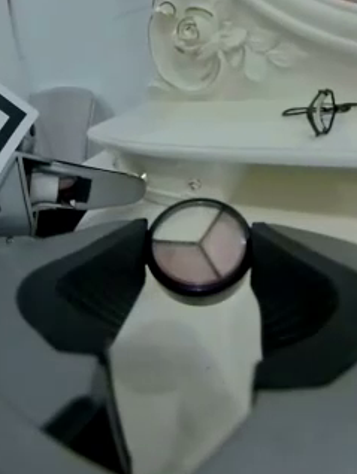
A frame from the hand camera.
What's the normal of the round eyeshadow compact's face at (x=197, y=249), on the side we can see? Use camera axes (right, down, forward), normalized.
[-0.13, -0.29, -0.95]
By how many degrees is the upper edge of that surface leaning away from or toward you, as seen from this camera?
14 deg away from me
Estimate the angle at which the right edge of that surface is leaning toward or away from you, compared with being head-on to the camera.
3 deg toward me
